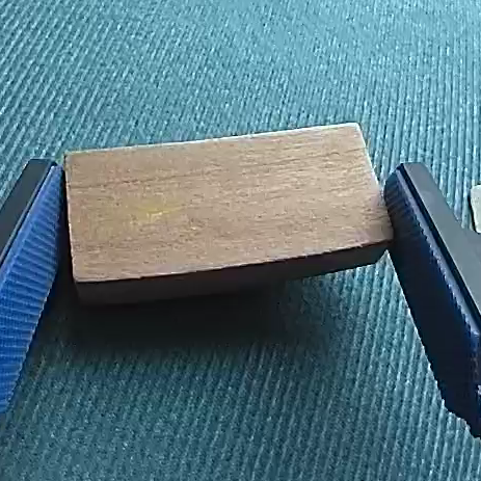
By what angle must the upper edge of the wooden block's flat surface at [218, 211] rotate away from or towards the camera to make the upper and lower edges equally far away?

turn it towards the camera by 28 degrees

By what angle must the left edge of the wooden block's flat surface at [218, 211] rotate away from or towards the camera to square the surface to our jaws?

0 degrees

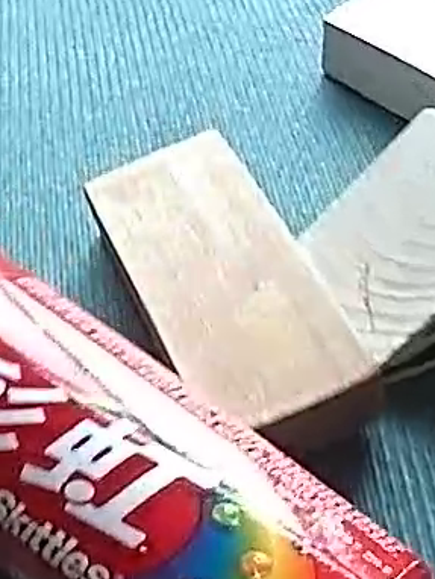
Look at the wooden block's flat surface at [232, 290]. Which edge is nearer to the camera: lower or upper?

lower

